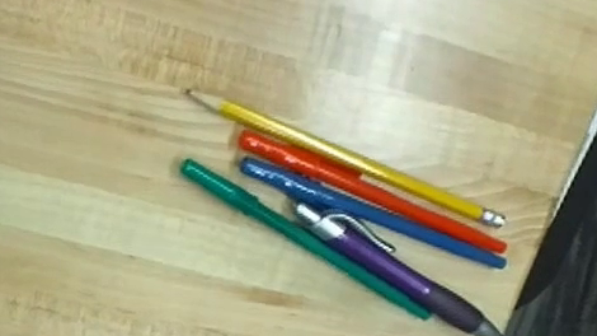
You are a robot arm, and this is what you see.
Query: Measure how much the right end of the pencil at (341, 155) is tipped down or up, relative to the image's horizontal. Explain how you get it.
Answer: Ends: right (504, 223); left (185, 91)
Result: down by 23 degrees
